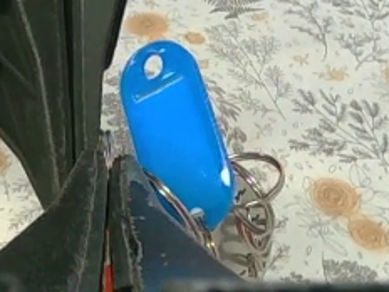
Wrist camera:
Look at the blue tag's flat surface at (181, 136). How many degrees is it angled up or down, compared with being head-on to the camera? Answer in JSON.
{"direction": "up", "degrees": 7}
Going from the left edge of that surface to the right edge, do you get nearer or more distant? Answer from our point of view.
Nearer.
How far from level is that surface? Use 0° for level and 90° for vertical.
41 deg.
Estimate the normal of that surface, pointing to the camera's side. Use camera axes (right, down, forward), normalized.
x=-0.20, y=-0.10, z=-0.97
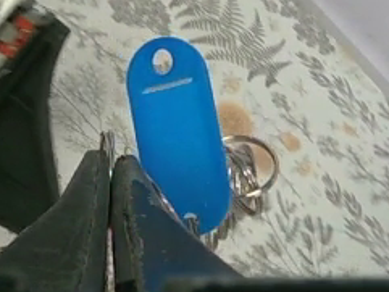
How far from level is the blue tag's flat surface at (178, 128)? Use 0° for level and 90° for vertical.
41 deg.
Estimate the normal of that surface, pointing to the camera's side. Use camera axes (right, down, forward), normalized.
x=-0.08, y=0.01, z=-1.00
